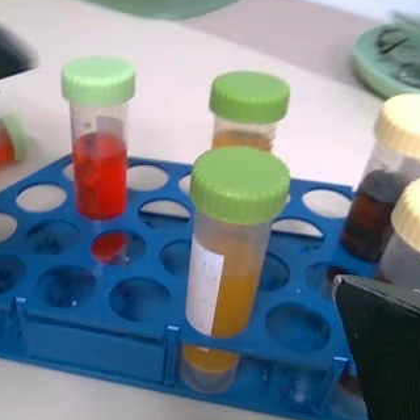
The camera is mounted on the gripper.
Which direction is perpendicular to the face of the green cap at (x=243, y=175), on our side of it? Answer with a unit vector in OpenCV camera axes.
[0.07, -0.75, -0.65]
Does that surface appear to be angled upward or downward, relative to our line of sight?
upward
